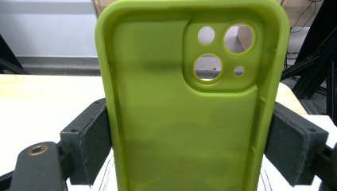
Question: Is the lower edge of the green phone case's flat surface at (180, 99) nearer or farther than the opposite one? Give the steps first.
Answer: Normal (right, down, forward): x=-0.04, y=0.32, z=-0.95
Result: farther

